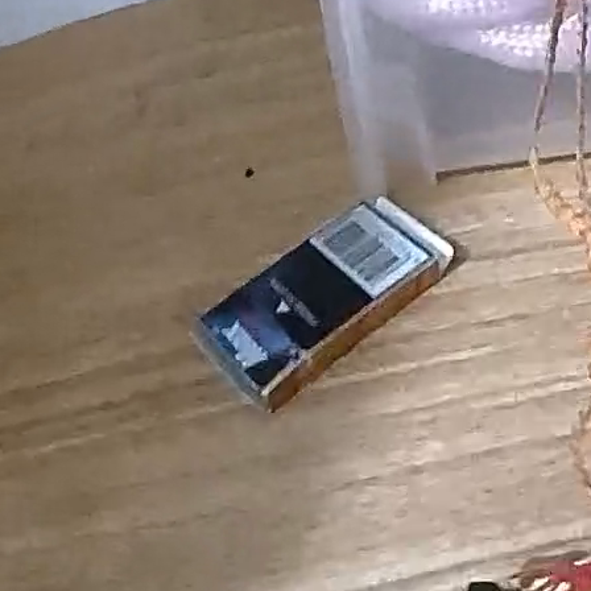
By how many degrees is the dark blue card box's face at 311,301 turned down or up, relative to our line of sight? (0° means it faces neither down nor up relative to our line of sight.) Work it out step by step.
Normal (right, down, forward): (-0.25, -0.64, -0.73)
Result: up by 41 degrees
